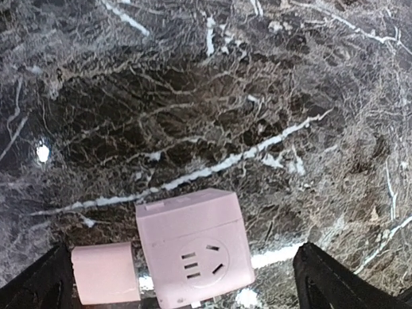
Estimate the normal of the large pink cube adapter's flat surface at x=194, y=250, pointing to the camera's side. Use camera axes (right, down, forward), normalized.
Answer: x=0.21, y=-0.10, z=-0.97
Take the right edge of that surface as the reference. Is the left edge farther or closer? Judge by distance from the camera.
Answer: Closer
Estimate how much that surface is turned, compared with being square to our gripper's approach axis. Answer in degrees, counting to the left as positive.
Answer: -10
